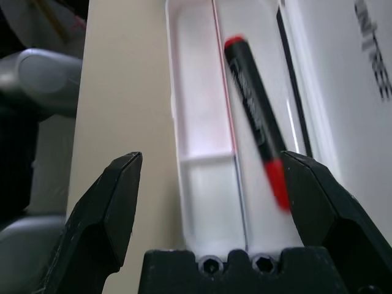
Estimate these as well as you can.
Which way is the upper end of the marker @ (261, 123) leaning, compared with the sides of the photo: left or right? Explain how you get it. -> Ends: upper (233, 37); lower (287, 210)
Result: left
